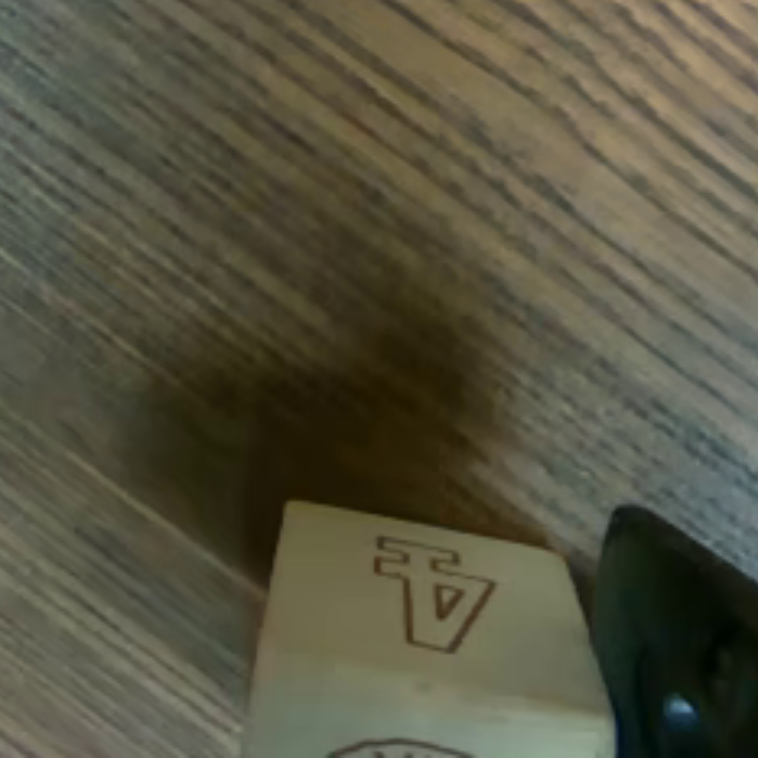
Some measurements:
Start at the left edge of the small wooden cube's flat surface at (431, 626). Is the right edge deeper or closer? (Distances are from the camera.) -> Deeper.
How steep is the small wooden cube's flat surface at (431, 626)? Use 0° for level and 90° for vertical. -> 88 degrees.
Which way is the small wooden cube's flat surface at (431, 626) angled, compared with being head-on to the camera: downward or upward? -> Up.
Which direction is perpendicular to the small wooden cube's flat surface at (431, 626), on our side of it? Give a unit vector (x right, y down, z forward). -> [0.16, -0.93, -0.32]
